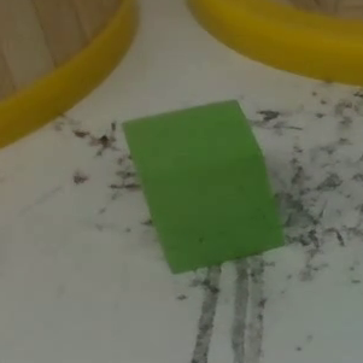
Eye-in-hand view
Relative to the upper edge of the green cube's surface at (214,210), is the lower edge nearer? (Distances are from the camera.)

Nope.

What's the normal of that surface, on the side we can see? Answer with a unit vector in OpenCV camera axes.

[0.10, 0.47, -0.88]

